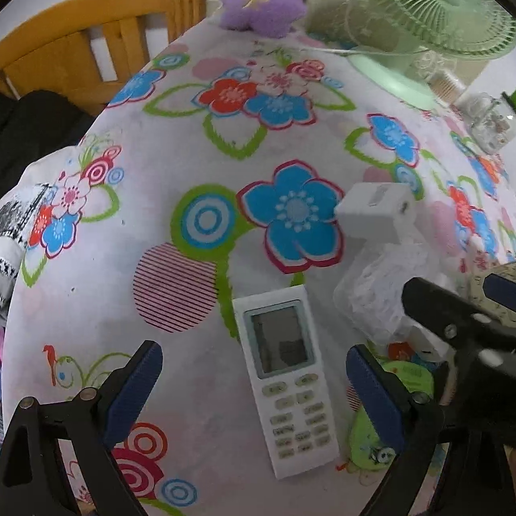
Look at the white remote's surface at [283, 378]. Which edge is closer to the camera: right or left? Left
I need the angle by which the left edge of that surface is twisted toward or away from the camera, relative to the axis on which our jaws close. 6° toward
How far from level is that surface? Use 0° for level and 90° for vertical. 1°
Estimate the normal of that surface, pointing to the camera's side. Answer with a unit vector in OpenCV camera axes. [0.14, -0.30, -0.94]
